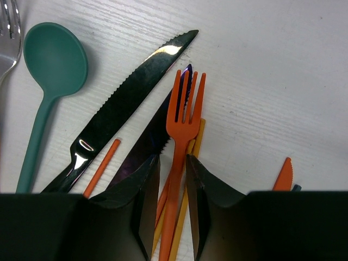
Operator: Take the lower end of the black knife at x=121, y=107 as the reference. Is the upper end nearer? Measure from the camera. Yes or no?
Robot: yes
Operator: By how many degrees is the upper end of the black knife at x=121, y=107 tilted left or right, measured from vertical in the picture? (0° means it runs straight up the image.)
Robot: right by 40°
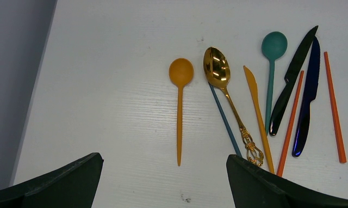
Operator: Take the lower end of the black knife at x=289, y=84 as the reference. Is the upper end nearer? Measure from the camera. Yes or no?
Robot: no
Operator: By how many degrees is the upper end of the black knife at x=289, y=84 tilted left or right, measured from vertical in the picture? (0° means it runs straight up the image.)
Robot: right by 21°
